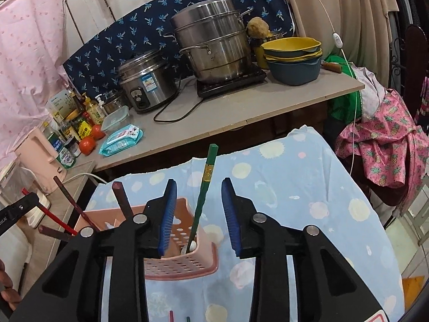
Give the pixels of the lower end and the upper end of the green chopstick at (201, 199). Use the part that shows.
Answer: (187, 253) and (214, 144)
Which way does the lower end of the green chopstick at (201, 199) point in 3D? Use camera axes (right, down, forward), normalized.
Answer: (-0.21, 0.91, 0.37)
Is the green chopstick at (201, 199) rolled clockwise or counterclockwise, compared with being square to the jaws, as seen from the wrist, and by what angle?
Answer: Clockwise by 11 deg
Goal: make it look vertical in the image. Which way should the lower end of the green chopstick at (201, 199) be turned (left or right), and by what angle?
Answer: Turn it right by 14 deg
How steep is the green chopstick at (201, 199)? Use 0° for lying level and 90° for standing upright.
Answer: 54 deg
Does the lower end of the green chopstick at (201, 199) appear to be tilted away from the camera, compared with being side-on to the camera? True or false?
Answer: True
